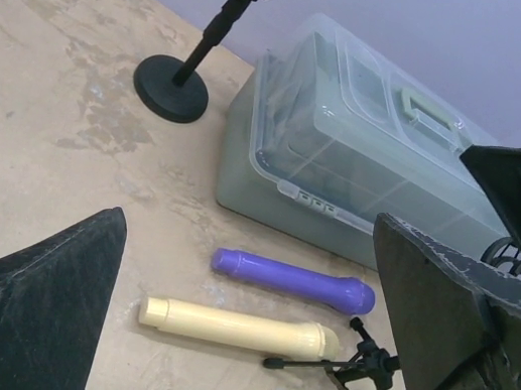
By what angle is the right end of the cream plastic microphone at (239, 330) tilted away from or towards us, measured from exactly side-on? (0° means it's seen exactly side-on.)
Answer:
27 deg away
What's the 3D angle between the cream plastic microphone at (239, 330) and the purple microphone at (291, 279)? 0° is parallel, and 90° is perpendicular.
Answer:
2 deg
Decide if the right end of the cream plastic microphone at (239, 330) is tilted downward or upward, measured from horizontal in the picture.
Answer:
Down
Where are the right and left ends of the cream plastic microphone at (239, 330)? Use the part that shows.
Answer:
(339, 351) and (139, 309)
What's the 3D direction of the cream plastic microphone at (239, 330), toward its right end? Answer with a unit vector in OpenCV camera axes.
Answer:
x=0.87, y=0.30, z=0.40
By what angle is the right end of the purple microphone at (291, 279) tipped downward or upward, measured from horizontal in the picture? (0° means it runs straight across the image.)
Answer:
16 deg down
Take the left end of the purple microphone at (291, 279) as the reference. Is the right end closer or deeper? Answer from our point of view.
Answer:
Deeper
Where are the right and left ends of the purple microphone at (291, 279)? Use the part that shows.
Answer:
(374, 303) and (212, 257)
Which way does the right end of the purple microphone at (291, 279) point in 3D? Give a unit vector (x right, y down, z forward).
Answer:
x=0.85, y=0.31, z=0.42
